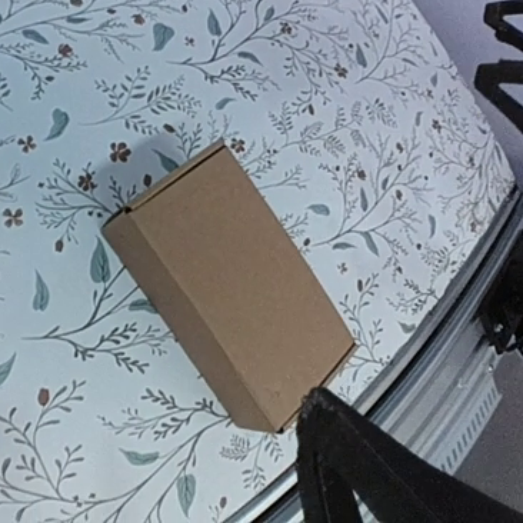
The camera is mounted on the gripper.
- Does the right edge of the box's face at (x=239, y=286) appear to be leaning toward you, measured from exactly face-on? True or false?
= False.
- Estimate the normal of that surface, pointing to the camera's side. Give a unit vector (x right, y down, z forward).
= (0.55, -0.17, -0.82)
